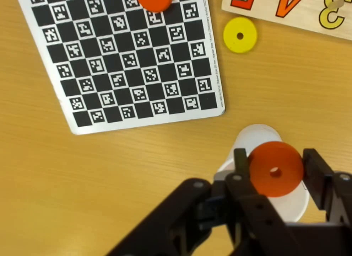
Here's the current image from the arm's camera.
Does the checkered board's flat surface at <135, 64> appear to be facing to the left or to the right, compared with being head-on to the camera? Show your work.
Normal (right, down, forward): (-0.22, 0.36, -0.91)
Result: left
